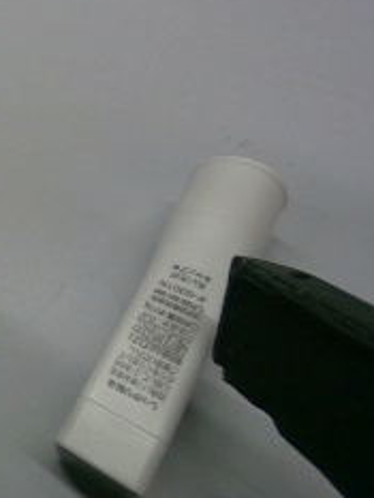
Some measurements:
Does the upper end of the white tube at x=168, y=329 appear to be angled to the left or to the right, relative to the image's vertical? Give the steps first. Ends: upper x=244, y=157; lower x=92, y=497
Result: to the right
